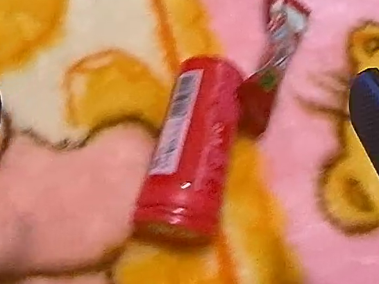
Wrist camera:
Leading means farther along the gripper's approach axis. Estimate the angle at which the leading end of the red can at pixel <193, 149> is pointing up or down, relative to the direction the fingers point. 21° up.
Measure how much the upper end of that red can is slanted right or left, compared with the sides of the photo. 13° right.
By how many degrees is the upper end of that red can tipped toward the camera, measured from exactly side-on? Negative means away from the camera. -30
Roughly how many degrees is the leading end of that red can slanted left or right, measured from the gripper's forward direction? 14° right.
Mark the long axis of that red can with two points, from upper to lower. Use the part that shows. <213, 55> and <171, 242>
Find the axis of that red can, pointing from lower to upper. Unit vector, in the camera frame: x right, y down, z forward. [0.19, -0.85, 0.50]
